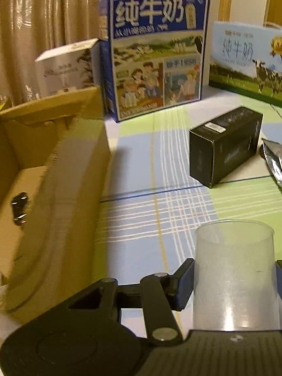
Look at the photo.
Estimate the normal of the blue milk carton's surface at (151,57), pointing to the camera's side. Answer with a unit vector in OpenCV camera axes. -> [0.39, 0.56, -0.73]
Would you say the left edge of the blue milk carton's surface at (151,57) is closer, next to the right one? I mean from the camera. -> yep
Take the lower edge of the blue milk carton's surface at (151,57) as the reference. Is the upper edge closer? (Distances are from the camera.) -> yep
